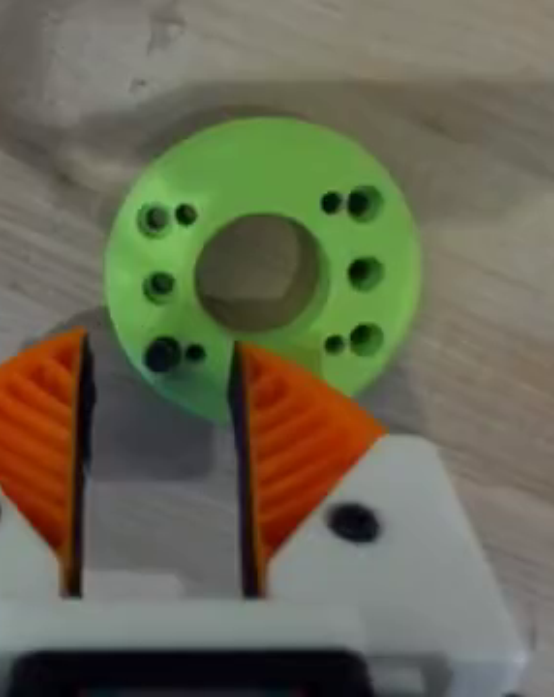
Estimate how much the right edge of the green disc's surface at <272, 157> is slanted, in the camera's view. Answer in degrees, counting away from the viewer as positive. 6
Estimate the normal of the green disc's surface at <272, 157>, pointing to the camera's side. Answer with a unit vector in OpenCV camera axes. [0.11, 0.18, -0.98]
